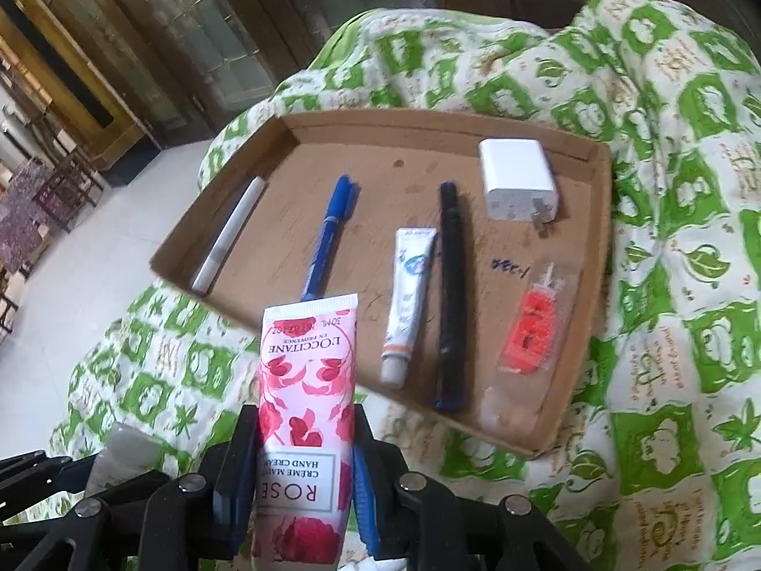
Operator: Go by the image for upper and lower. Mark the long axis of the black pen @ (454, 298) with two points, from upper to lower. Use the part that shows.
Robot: (447, 181) and (449, 415)
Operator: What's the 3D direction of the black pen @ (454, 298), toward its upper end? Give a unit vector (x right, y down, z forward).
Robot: x=0.09, y=-0.86, z=0.50
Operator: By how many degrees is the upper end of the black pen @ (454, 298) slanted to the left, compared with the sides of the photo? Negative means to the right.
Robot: 0
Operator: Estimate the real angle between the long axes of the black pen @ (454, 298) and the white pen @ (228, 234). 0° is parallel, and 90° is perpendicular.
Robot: 10 degrees
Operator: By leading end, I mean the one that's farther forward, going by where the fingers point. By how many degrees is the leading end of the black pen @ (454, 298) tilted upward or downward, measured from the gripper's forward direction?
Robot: up by 53 degrees
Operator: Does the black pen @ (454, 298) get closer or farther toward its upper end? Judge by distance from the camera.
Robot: farther
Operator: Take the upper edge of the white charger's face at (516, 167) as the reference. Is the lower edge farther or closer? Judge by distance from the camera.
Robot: closer
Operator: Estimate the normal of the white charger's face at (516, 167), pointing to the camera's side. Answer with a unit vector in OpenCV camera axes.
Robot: x=-0.24, y=-0.56, z=-0.79
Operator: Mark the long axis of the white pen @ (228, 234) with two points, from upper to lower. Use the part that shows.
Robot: (261, 177) and (197, 293)
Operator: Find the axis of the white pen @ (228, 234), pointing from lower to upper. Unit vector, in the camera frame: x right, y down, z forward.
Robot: x=0.25, y=-0.84, z=0.49
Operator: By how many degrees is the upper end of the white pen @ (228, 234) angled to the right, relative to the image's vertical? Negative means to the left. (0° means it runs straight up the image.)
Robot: 29
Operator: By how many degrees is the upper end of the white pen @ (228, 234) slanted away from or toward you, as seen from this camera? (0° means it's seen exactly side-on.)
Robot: away by 28 degrees
